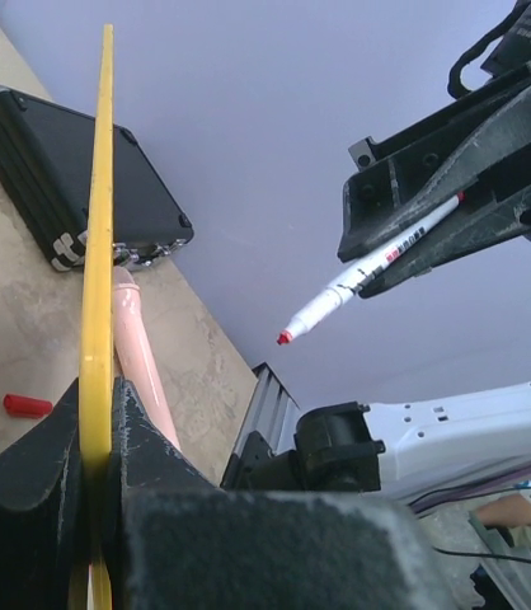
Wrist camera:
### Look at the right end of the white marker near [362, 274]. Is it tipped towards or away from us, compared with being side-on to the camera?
Away.

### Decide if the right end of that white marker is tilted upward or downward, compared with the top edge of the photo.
Up.

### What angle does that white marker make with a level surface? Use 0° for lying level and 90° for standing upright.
40°.

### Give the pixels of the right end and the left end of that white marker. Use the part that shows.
[462, 195] and [276, 341]

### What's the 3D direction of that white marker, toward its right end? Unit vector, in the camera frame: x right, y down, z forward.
(0.66, -0.50, 0.57)

